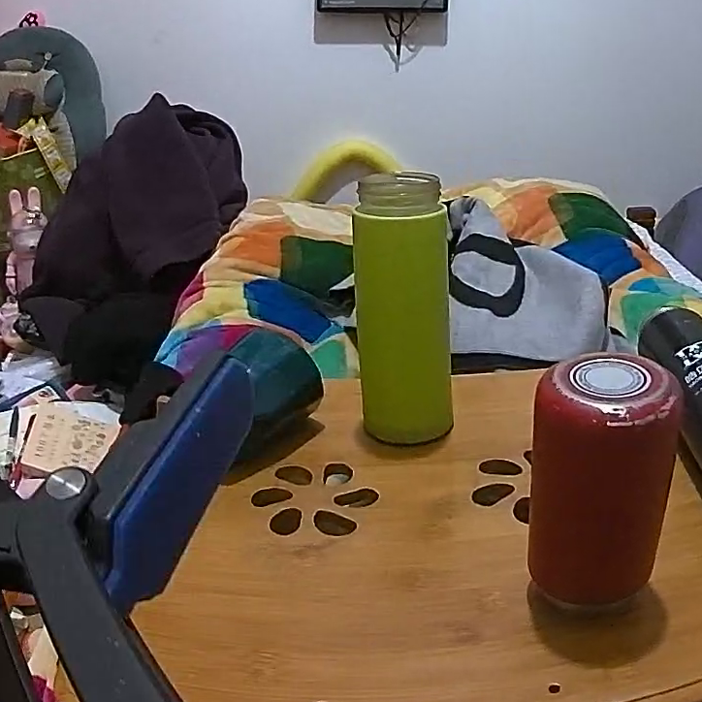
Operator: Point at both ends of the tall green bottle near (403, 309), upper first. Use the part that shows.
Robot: (403, 172) and (407, 444)
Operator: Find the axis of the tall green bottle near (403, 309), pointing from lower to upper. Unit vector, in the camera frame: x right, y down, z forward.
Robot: x=-0.04, y=-0.91, z=-0.42
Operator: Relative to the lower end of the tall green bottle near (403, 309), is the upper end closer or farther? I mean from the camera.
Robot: Closer.
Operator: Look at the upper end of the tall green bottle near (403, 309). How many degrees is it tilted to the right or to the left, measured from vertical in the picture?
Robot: 1 degree left.
